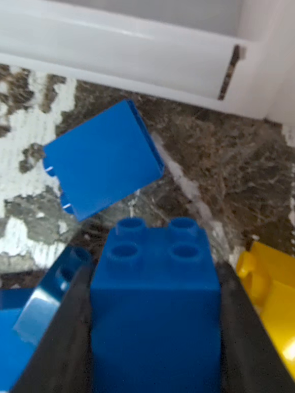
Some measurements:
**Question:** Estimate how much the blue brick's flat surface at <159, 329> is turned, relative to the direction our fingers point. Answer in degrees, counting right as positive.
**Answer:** -3

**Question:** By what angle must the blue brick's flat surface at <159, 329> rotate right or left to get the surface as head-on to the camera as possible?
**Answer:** turn it 1 degree right

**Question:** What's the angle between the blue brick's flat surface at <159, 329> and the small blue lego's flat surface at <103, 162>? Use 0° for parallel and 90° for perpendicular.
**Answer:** 7 degrees

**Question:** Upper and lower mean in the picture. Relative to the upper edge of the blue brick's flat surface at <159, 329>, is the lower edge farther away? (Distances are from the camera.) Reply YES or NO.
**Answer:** YES

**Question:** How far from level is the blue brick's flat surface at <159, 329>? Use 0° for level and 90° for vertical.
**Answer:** 8 degrees

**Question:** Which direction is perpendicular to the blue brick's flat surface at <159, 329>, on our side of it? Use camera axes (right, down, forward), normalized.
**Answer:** x=-0.05, y=0.18, z=-0.98

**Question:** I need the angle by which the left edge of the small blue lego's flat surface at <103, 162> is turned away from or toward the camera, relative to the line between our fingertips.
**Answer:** 6 degrees away

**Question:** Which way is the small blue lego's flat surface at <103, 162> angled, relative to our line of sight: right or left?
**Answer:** left

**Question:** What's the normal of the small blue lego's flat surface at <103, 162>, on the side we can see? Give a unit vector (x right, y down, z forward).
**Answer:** x=-0.11, y=0.27, z=-0.96

